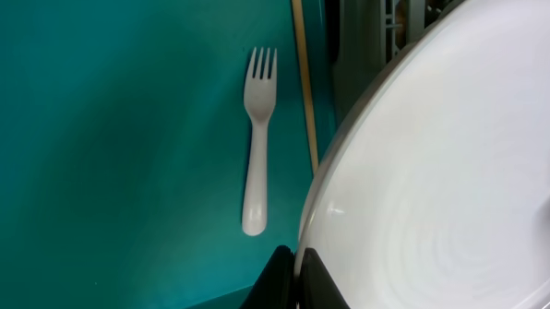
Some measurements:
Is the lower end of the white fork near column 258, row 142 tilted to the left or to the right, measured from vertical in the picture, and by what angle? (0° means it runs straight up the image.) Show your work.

Ends: lower column 255, row 235; upper column 261, row 48
Result: left by 2°

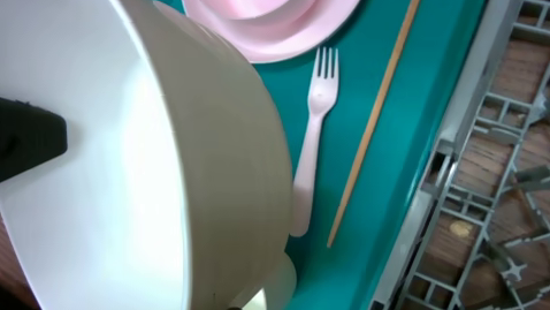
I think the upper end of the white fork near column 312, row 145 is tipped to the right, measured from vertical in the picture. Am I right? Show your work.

Ends: upper column 330, row 48; lower column 294, row 236
Result: yes

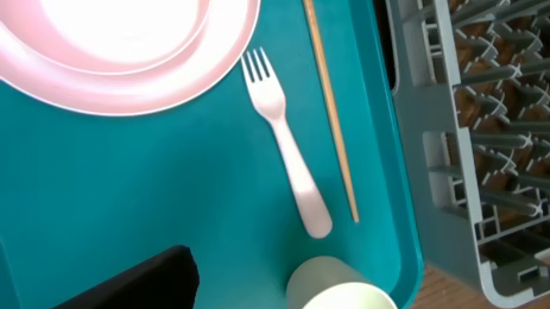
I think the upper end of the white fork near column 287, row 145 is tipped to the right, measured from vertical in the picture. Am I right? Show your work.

Ends: upper column 250, row 50; lower column 323, row 237
Result: no

